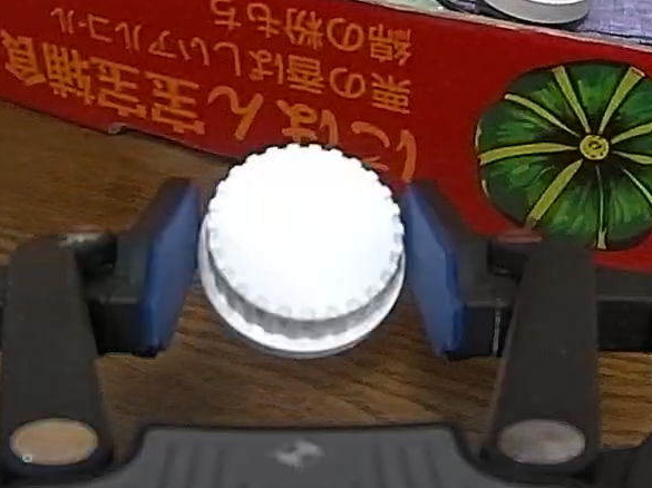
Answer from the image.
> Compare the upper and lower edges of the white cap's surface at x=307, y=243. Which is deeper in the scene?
Upper.
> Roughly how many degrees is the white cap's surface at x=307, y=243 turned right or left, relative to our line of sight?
2° right.
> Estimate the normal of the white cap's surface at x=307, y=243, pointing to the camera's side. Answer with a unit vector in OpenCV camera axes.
x=0.05, y=-0.47, z=-0.88
